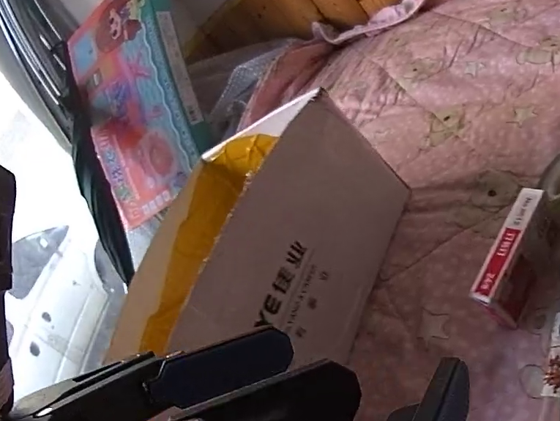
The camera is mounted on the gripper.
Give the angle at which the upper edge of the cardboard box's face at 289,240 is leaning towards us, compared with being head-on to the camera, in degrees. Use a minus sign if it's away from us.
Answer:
-6
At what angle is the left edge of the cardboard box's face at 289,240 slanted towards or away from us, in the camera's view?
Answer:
Towards by 32°
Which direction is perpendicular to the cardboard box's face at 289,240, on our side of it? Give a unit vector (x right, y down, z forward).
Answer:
x=0.50, y=-0.13, z=-0.85
